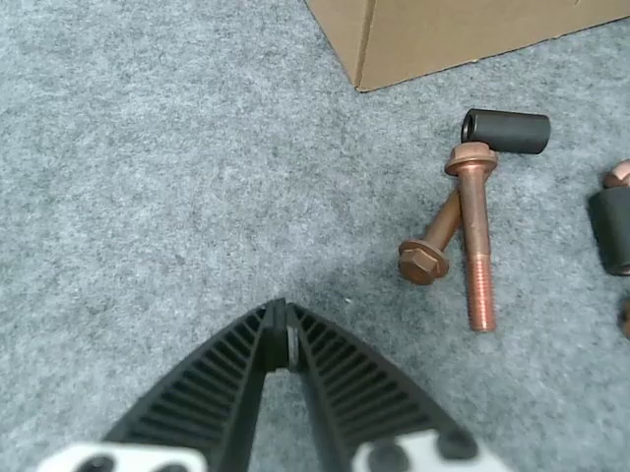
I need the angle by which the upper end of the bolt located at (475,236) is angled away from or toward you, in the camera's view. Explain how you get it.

Ends: upper (469,142); lower (482,330)
Axis, lower to upper (right, down, forward): x=0.04, y=-0.95, z=0.30
Result: 18 deg away.

